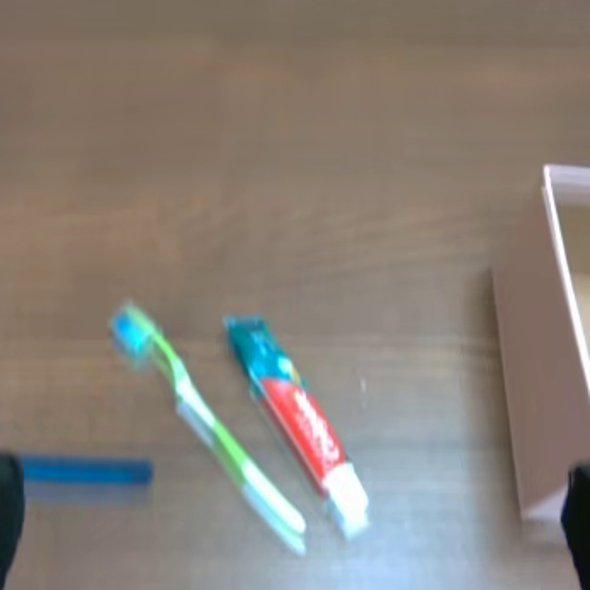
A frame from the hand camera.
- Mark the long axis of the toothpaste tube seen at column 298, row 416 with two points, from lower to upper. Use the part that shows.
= column 365, row 528 and column 235, row 313
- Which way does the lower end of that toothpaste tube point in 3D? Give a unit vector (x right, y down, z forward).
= (0.50, 0.71, -0.50)
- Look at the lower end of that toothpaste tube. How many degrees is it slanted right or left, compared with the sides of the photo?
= right by 31°
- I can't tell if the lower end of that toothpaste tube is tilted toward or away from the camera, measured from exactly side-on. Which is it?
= toward
